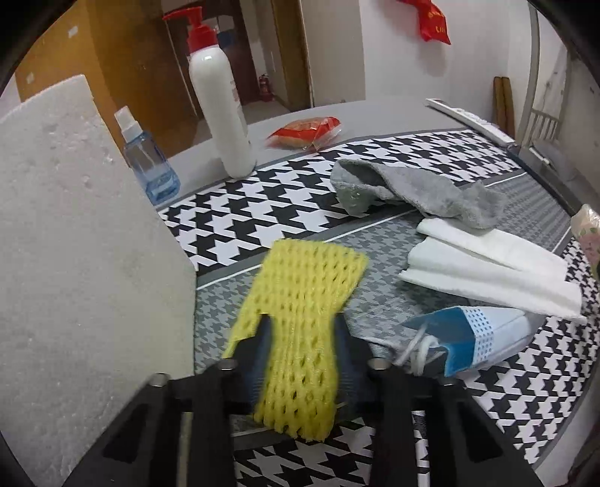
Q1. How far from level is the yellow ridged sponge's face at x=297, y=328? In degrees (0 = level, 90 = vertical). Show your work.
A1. Normal (right, down, forward): [-0.16, -0.60, -0.78]
Up: [-0.14, -0.63, -0.77]
Result: 2°

